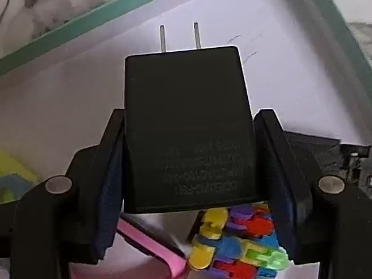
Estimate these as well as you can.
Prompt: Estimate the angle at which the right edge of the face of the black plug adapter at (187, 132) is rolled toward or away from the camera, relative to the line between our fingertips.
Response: 3 degrees toward the camera

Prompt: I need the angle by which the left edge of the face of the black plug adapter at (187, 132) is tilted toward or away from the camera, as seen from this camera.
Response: 3 degrees away from the camera

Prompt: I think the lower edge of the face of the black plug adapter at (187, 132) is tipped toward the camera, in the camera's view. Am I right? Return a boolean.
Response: true

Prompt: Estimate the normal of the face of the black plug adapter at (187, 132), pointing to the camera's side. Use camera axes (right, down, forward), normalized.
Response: [-0.05, -0.18, -0.98]

